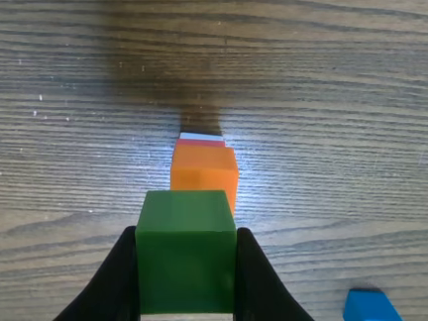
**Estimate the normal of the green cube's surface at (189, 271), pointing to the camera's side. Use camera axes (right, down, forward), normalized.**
[0.09, 0.16, -0.98]

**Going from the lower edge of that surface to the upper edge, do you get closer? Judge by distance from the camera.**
Yes

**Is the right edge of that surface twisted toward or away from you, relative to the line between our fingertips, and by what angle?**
Away by 1°

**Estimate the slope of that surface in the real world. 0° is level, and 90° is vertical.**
12°

